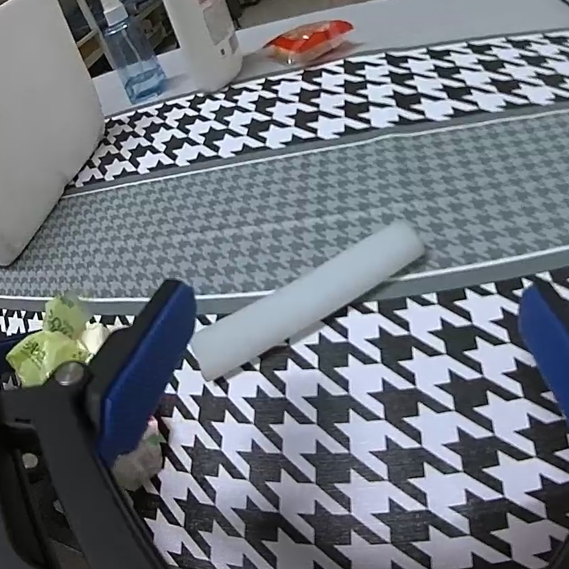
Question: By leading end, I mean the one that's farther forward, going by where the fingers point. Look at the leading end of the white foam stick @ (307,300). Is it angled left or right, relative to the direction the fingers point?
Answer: right

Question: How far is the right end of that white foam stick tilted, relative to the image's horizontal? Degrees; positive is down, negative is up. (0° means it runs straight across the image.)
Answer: -31

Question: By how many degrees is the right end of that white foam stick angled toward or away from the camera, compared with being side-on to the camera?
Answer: 2 degrees away from the camera

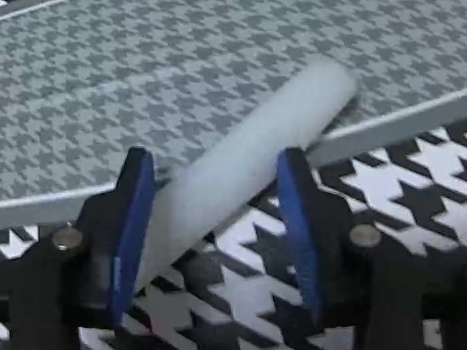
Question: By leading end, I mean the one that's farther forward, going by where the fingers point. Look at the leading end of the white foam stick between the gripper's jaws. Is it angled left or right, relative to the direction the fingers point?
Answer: right

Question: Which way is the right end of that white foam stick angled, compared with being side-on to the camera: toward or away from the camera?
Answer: away from the camera

